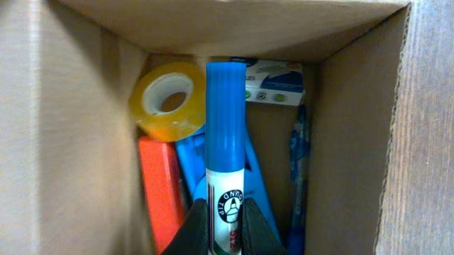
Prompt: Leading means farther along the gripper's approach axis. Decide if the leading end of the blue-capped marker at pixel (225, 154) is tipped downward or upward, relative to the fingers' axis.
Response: Up.

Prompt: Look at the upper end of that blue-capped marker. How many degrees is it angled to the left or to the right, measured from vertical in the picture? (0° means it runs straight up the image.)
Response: 0°.

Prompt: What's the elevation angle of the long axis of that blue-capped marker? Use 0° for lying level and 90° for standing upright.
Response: 2°.

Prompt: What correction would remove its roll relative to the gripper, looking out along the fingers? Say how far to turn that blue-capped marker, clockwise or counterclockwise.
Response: Turn it 1° CW.

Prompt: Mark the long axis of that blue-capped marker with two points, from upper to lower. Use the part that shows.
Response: (224, 62) and (225, 253)

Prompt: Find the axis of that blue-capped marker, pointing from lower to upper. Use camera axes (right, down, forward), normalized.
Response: (0.00, -1.00, -0.07)

